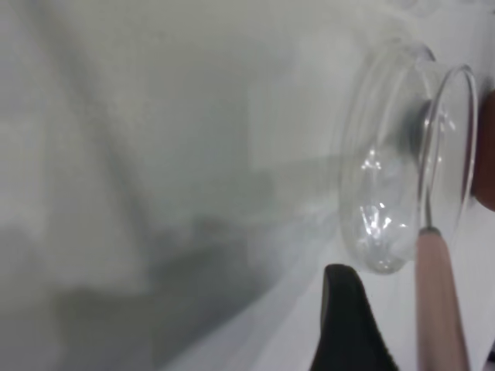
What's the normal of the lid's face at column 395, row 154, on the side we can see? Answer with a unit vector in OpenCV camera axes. (0.78, 0.16, -0.60)
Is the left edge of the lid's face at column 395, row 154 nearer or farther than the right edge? Nearer
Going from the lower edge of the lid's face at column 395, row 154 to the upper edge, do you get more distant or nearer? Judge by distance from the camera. Nearer
